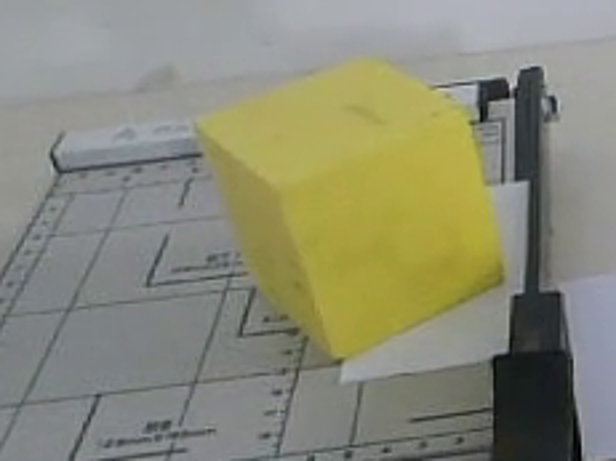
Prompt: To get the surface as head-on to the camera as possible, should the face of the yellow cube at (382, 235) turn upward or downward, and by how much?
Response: Turn it up by 23°.

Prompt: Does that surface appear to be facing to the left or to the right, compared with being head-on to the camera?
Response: Right.

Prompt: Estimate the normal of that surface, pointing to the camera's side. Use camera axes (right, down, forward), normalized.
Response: (0.42, 0.34, -0.84)

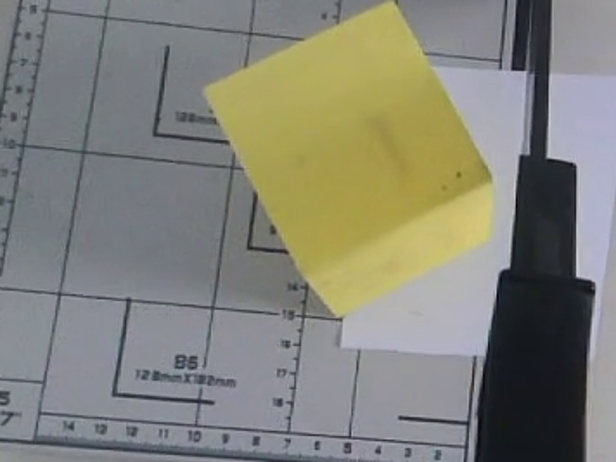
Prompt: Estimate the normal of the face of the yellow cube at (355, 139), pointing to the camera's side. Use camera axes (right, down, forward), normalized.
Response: (-0.19, -0.31, -0.93)

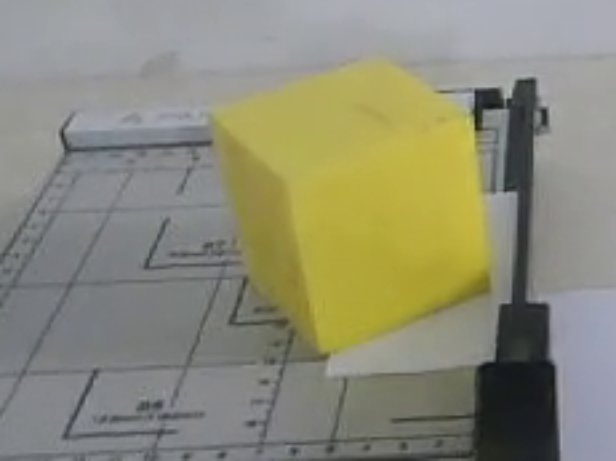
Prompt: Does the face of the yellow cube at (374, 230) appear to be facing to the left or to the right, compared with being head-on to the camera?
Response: Right.

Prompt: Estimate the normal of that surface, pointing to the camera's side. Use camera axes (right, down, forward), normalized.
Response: (0.41, 0.38, -0.83)

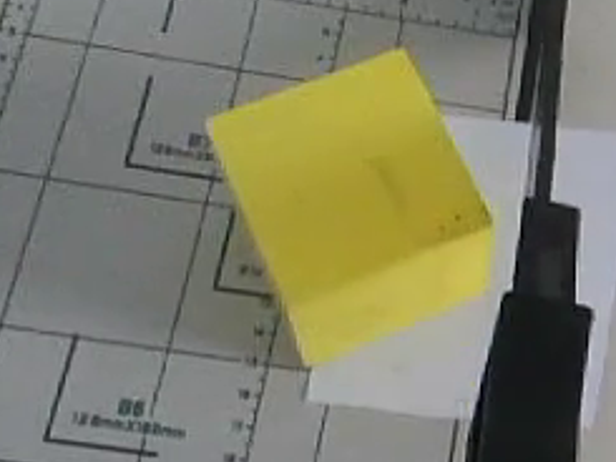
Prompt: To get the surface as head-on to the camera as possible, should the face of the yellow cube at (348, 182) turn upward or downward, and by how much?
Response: Turn it down by 26°.

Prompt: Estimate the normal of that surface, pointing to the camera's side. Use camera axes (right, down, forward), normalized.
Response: (-0.07, -0.40, -0.91)

